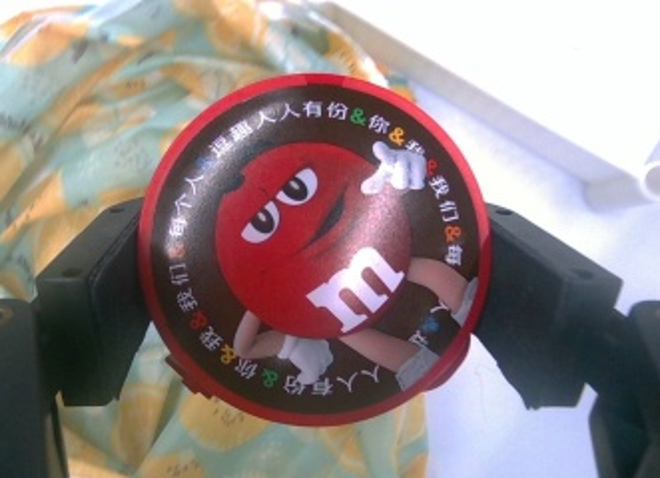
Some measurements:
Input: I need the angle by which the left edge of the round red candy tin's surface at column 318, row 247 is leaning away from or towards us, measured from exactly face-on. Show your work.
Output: Normal (right, down, forward): (0.11, 0.05, -0.99)
Result: 5° towards us.
